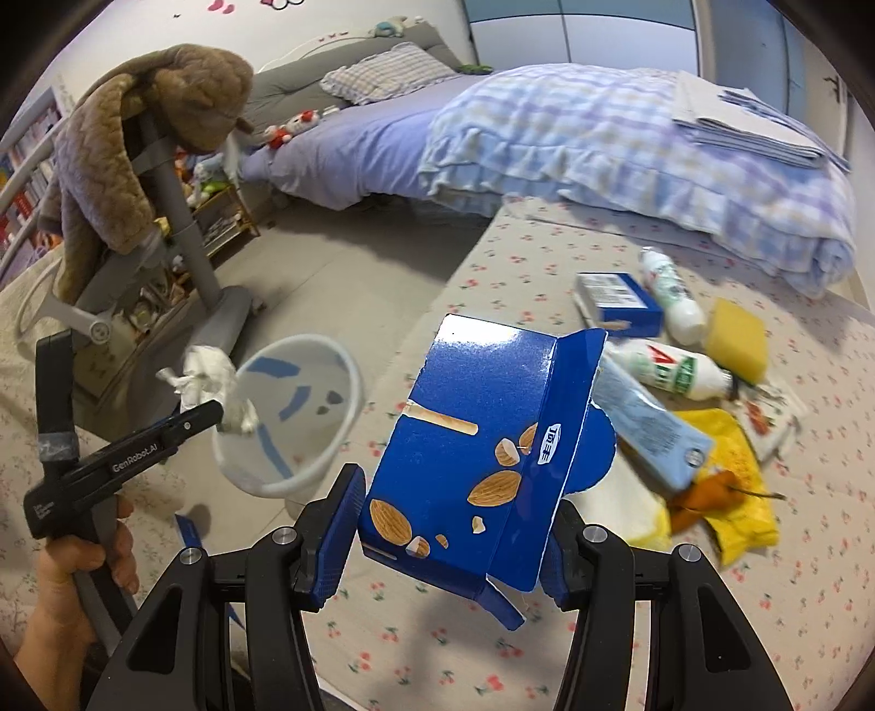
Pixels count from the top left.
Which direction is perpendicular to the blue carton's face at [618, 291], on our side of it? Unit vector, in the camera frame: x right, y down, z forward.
(-0.14, -0.84, -0.52)
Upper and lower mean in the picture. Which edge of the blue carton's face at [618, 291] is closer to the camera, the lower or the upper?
The lower edge
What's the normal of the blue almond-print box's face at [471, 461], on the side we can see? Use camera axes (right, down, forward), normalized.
(-0.26, -0.50, -0.82)
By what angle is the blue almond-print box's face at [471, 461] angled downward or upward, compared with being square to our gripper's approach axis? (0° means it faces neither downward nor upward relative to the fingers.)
Upward by 41 deg
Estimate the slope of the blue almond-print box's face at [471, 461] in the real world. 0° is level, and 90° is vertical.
8 deg
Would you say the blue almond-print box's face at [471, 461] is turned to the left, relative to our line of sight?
Yes
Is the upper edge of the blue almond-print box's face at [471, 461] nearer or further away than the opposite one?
Further away
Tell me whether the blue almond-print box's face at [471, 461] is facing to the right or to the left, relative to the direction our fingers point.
To the left
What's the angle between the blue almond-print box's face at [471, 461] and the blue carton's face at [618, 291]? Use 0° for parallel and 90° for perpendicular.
27 deg
